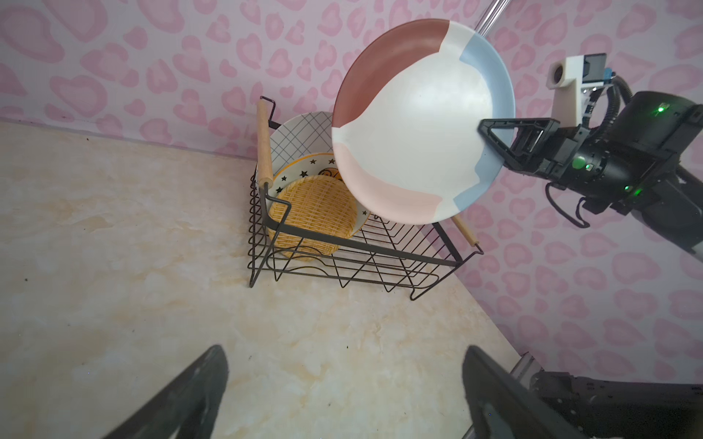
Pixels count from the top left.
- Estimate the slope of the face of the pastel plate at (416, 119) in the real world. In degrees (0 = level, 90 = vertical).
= 75 degrees
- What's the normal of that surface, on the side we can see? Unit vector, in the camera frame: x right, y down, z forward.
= [-0.01, 0.33, -0.95]
